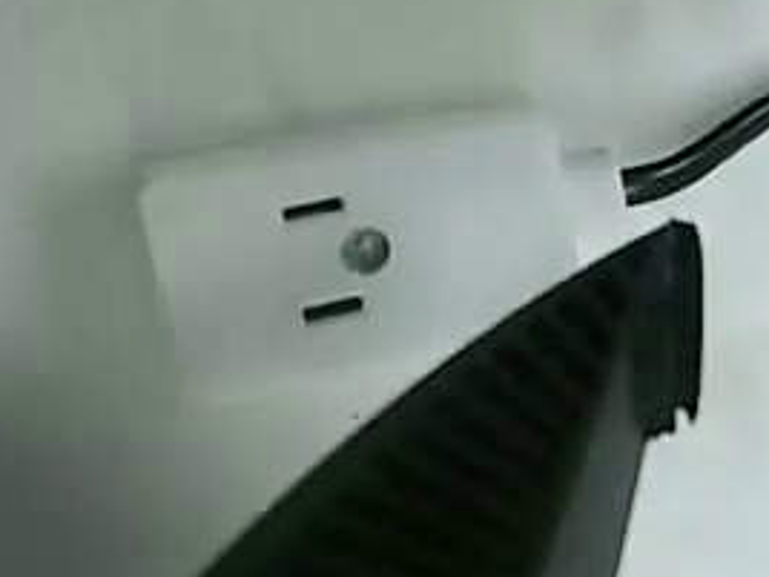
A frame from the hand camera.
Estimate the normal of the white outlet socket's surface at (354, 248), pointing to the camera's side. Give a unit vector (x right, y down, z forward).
x=-0.10, y=0.13, z=-0.99
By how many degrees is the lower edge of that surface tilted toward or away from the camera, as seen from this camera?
6° away
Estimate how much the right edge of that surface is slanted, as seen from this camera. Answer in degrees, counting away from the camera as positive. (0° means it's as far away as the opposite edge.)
-7
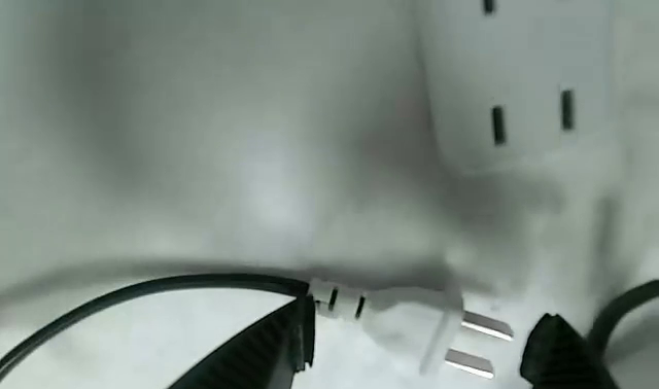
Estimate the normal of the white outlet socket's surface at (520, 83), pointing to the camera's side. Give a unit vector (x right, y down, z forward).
x=0.10, y=0.39, z=-0.91
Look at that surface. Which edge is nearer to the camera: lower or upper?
Upper
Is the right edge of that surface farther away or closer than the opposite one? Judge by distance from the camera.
Farther away
